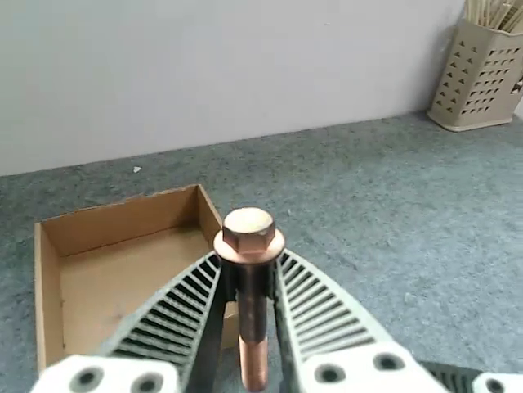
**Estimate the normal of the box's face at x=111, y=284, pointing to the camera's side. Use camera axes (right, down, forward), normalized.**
(0.09, -0.76, -0.65)

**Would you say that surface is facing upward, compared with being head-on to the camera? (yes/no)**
Yes.

